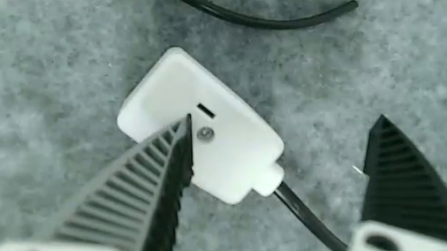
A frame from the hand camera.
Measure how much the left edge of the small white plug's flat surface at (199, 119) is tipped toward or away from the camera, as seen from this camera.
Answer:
toward the camera by 5°
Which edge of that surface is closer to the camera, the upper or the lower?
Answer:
the upper edge
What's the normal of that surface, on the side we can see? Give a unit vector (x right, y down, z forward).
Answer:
[0.14, 0.31, -0.94]
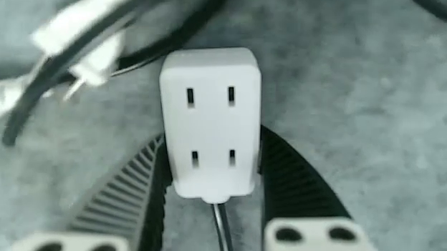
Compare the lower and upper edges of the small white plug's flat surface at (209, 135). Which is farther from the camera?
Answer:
the lower edge
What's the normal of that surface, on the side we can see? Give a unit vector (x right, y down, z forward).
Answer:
[0.02, 0.56, -0.83]
